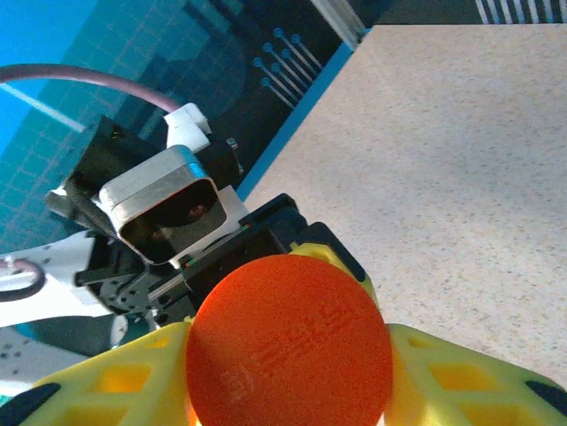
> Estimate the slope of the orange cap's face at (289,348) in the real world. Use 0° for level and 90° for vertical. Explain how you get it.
Normal (right, down, forward): x=-0.01, y=-0.41, z=-0.91
Up: x=-0.67, y=-0.43, z=-0.60
Result: 43°.
